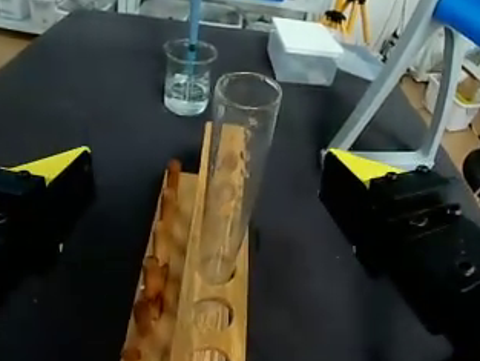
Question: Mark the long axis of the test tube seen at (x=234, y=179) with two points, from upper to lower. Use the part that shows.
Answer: (x=252, y=73) and (x=212, y=283)

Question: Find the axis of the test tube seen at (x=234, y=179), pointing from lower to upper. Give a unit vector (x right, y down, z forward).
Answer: [0.13, -0.66, -0.74]

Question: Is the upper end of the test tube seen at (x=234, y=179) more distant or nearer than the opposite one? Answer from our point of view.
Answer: nearer

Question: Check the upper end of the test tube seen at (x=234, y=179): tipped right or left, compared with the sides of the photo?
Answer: right

